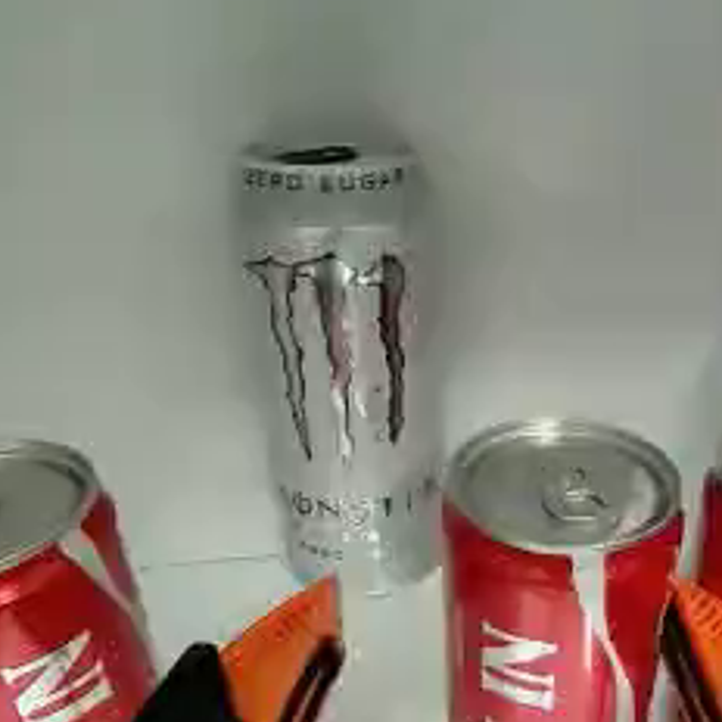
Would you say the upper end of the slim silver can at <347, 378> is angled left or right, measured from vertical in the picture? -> Left.
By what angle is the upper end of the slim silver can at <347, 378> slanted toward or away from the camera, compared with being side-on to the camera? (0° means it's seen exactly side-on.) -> Toward by 26 degrees.
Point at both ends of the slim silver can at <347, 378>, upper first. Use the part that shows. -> <312, 143> and <380, 593>
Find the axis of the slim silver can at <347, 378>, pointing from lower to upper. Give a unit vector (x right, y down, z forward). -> [-0.12, -0.91, -0.39]
